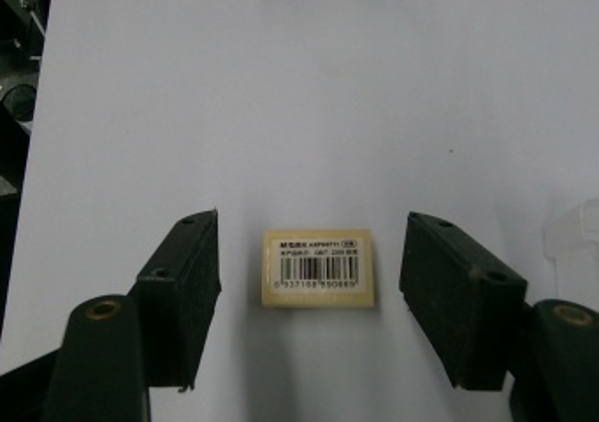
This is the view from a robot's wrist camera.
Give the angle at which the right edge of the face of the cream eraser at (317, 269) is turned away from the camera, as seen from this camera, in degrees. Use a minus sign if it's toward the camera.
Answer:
0
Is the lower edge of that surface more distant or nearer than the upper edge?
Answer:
nearer
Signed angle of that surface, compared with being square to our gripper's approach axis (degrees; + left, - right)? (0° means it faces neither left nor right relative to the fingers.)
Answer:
8
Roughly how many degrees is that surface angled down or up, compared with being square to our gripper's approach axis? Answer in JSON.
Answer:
{"direction": "up", "degrees": 35}
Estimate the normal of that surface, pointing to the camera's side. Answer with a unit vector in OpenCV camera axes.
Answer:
(-0.04, -0.29, -0.96)
